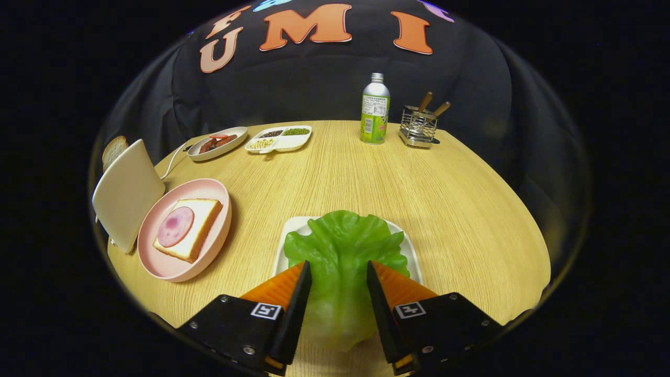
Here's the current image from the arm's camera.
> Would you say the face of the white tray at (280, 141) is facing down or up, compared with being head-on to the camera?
up
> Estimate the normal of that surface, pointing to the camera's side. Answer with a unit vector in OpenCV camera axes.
[-0.01, -0.74, -0.67]
